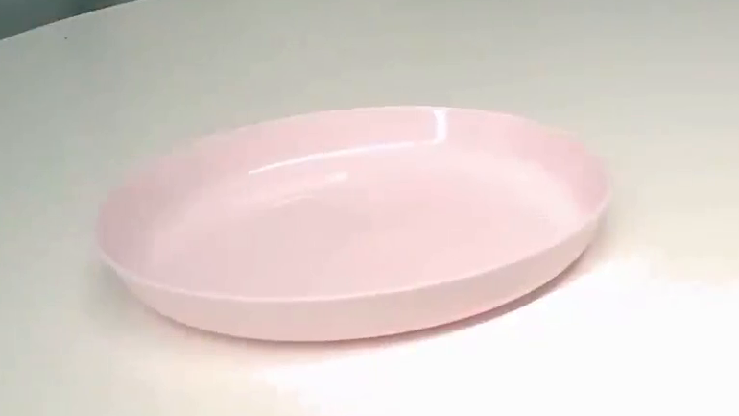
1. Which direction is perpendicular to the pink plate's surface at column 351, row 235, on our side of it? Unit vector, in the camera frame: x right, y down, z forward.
x=-0.12, y=-0.91, z=-0.39
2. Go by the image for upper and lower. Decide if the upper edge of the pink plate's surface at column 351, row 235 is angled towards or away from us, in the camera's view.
away from us
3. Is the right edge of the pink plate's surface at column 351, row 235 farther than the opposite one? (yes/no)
no
